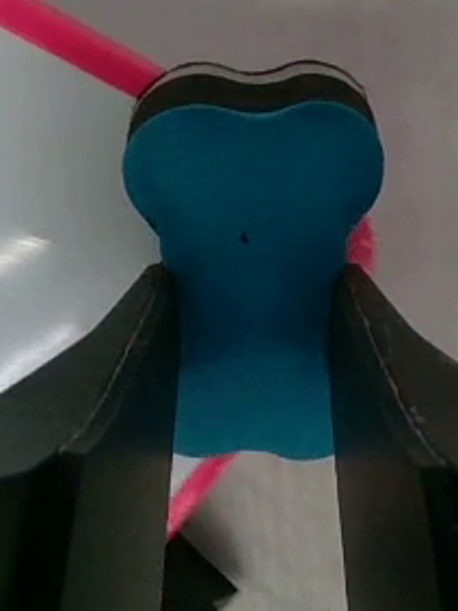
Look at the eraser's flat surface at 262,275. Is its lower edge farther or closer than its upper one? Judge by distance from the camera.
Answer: Farther
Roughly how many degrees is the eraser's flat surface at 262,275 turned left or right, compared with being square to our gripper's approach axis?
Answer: 1° right
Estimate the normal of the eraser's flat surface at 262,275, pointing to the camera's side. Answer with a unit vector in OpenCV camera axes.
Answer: (-0.02, 0.46, -0.89)
